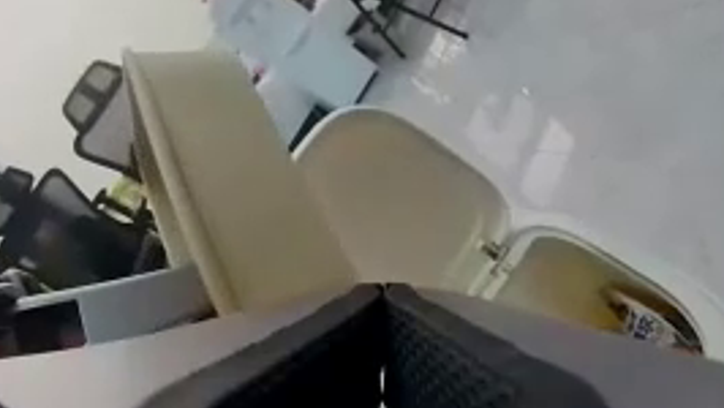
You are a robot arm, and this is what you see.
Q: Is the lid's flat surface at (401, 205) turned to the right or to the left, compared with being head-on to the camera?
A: To the right.
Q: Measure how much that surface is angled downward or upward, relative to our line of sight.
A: Downward by 25°.
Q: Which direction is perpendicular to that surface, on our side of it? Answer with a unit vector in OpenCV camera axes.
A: (0.22, 0.41, -0.89)
